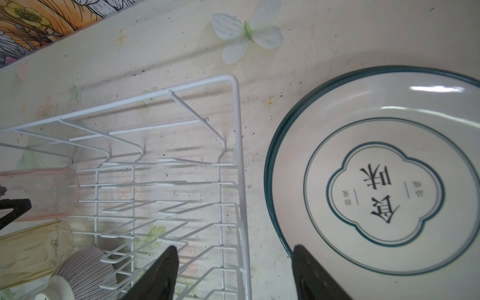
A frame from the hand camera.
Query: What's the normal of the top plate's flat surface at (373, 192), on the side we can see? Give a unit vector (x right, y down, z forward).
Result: (-0.29, -0.12, -0.95)
